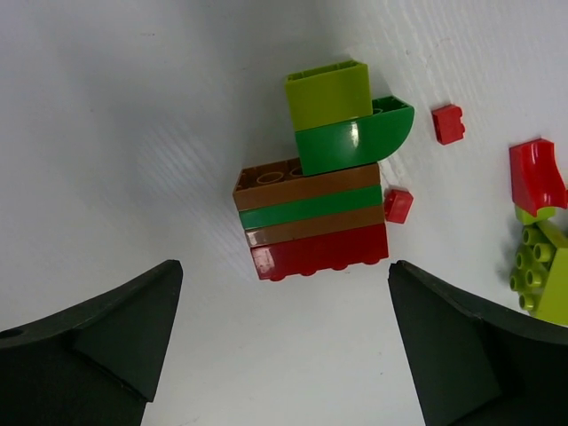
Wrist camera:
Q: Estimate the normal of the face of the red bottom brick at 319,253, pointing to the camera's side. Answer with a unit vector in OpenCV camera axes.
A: (-0.02, 0.43, -0.90)
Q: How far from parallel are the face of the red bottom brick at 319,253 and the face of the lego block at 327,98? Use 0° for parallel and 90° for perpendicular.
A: 2 degrees
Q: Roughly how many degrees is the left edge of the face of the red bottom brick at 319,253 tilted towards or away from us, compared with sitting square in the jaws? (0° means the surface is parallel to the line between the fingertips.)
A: Away from us by 1 degree
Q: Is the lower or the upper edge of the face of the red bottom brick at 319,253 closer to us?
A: The upper edge
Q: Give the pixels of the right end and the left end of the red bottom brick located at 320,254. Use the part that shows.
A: 388,241 and 253,266
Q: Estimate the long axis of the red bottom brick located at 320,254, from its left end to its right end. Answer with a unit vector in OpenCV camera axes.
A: (0.98, -0.19, -0.11)
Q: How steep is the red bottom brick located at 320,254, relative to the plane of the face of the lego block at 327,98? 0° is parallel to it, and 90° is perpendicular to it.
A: 0 degrees
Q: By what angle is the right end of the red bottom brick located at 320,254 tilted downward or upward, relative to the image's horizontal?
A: Upward by 10 degrees
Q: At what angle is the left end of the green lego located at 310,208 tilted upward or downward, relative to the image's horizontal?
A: Downward by 12 degrees
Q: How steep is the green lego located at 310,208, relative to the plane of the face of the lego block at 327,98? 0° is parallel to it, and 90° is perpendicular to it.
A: 1 degree
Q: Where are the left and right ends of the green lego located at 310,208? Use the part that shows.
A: 240,222 and 381,193
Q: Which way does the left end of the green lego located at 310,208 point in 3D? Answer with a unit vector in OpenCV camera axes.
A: (-0.97, 0.20, 0.12)
